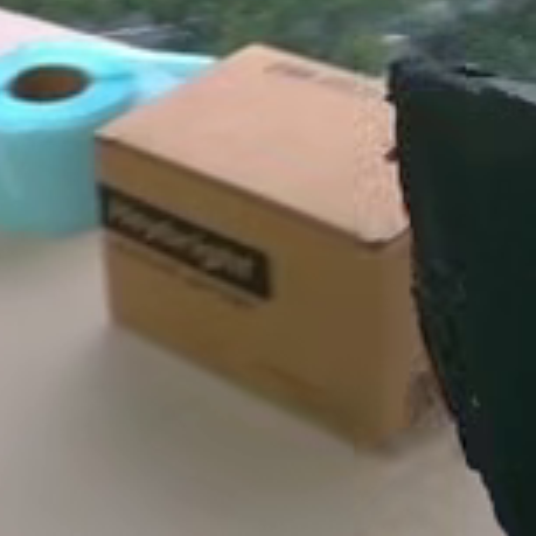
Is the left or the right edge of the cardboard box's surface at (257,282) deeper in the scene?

left

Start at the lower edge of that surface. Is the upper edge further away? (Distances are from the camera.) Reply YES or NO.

NO

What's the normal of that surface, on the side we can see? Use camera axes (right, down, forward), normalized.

x=-0.62, y=0.39, z=-0.68

